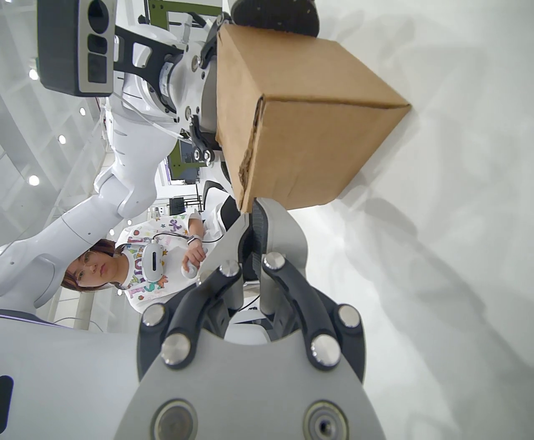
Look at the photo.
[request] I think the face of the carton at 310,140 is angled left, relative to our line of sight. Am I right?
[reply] no
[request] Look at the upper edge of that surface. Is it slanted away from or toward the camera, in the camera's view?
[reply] toward
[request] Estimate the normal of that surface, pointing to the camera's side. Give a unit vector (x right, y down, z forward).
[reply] (0.33, 0.83, -0.45)
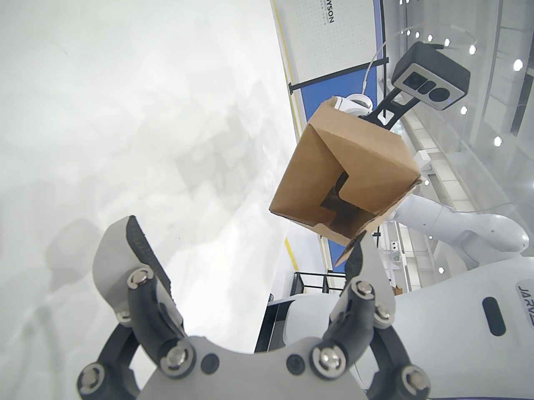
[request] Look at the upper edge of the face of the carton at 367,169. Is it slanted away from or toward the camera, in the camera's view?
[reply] toward
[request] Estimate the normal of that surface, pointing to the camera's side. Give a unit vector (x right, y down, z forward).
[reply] (-0.29, 0.54, -0.79)
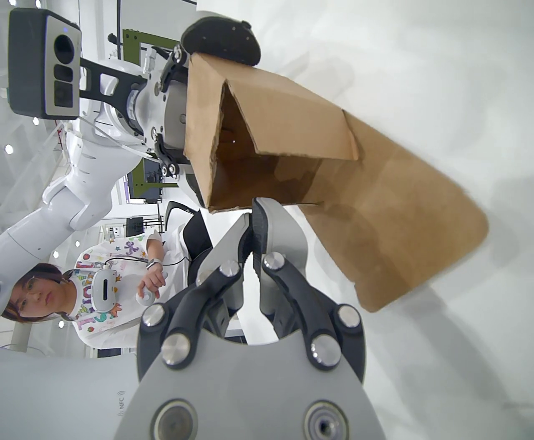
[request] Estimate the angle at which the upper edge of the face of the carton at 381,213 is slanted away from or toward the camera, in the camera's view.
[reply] toward by 5 degrees
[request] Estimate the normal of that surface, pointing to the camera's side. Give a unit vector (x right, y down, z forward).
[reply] (-0.83, 0.10, -0.55)
